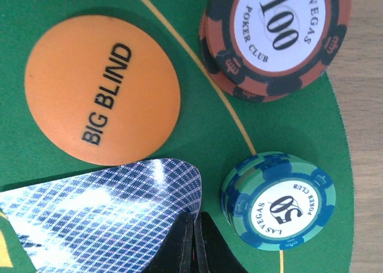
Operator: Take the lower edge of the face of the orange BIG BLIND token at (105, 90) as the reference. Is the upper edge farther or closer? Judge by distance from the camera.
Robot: Closer.
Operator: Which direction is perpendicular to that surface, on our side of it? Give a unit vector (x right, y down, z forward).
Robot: x=0.10, y=0.34, z=-0.93
